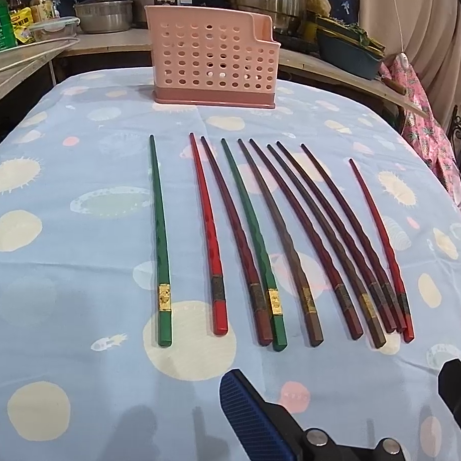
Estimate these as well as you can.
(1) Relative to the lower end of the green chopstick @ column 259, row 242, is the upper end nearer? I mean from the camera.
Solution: nope
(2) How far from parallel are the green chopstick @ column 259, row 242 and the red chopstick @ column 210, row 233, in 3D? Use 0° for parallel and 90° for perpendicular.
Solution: 1 degree
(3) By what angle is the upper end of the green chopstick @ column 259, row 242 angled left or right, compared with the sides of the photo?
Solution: 16 degrees left
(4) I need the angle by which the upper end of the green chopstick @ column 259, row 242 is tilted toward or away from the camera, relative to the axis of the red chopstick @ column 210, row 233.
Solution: 0 degrees
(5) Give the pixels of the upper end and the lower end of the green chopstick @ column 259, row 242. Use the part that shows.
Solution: column 221, row 139 and column 282, row 350
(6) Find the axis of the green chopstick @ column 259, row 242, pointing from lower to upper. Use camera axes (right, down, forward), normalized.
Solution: [-0.15, -0.68, 0.71]
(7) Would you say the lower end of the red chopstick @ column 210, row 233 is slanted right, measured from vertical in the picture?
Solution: yep
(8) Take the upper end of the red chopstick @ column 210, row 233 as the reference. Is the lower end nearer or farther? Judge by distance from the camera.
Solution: nearer
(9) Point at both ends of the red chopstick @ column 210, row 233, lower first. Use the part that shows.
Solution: column 221, row 335 and column 190, row 133
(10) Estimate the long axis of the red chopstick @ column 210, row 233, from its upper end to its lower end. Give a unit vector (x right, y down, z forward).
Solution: [0.14, 0.69, -0.71]
